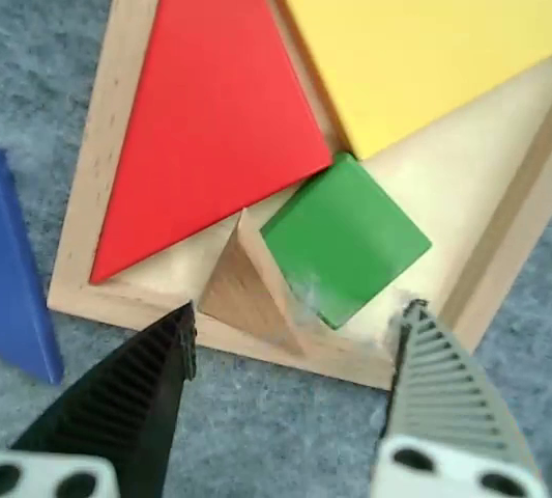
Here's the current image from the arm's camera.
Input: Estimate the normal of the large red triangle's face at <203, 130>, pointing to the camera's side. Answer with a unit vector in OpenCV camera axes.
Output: [0.18, 0.32, -0.93]
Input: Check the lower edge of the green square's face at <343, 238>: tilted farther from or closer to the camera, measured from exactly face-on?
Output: Farther
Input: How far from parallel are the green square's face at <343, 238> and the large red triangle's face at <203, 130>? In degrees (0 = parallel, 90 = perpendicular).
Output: 1°
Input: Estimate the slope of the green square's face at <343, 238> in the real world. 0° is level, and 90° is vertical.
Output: 1°
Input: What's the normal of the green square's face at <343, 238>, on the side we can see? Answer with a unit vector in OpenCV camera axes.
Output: [0.19, 0.32, -0.93]
